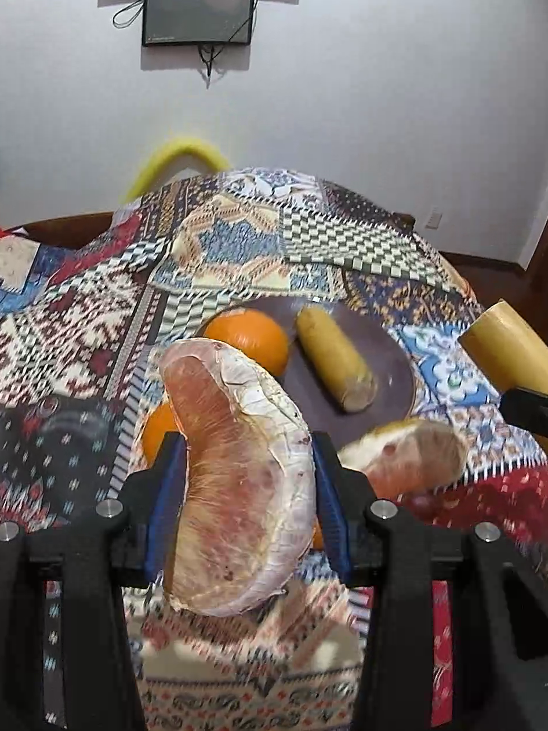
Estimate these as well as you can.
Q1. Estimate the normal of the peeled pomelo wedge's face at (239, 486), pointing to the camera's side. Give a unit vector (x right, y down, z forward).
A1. (-0.30, -0.43, -0.85)

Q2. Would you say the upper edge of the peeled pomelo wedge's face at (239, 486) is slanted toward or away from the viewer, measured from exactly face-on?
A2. Away.

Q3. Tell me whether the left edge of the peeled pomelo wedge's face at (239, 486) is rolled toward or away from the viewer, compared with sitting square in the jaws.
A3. Away.

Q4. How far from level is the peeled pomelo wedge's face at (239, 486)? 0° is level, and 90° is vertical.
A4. 32°.

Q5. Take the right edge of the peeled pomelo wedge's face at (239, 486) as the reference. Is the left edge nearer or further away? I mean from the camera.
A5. Further away.

